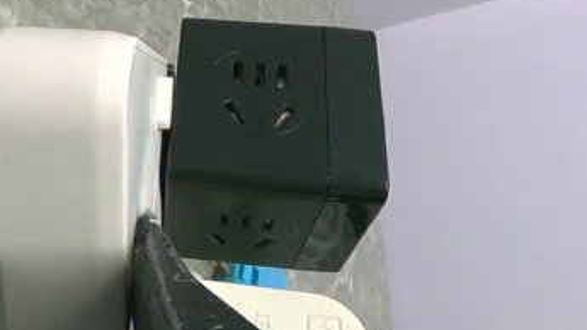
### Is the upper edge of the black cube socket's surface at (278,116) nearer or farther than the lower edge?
farther

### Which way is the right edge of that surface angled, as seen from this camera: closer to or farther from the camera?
farther

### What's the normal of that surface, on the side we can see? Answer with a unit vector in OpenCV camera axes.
[0.24, -0.50, -0.83]

